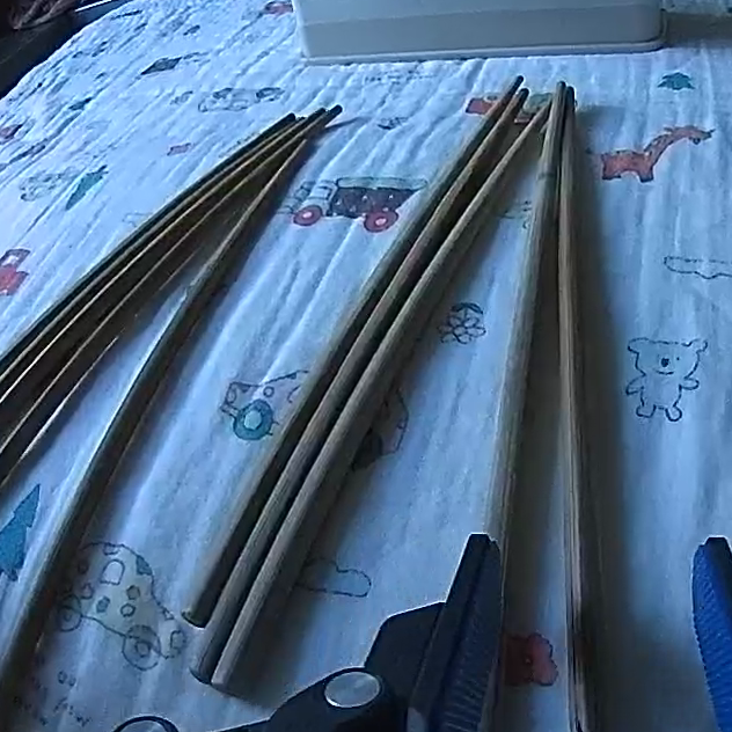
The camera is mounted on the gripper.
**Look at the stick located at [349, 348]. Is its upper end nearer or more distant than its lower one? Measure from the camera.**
more distant

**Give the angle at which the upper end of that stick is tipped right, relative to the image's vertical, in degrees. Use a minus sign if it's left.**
31

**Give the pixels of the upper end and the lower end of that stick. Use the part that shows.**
[525, 81] and [201, 629]

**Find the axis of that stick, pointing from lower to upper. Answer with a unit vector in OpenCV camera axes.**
(0.42, -0.74, 0.52)

